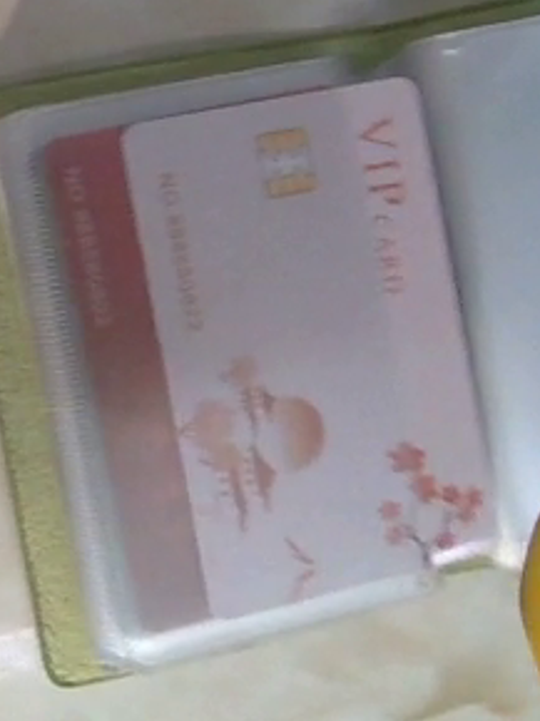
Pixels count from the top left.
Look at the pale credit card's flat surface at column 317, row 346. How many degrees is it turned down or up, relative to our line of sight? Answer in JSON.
{"direction": "down", "degrees": 6}
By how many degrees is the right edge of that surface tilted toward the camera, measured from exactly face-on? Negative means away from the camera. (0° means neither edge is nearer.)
-25
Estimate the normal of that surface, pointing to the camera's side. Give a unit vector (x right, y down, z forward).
(0.38, 0.12, -0.92)
